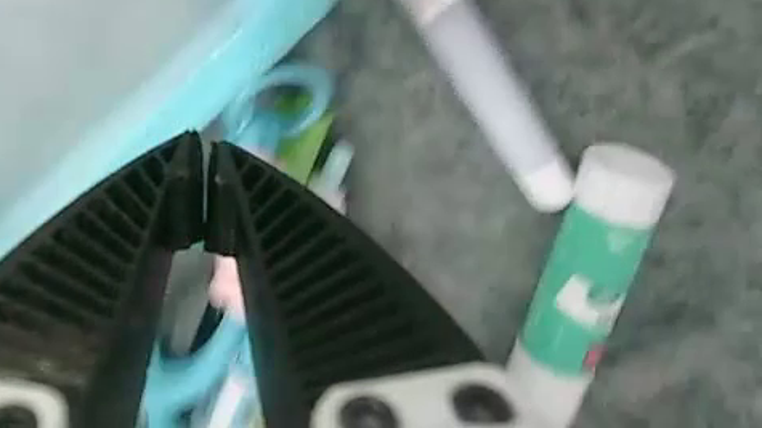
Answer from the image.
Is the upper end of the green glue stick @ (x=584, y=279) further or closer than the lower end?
Closer.
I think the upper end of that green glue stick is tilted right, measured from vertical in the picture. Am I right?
Yes.
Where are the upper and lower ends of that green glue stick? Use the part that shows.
(x=635, y=148) and (x=531, y=416)
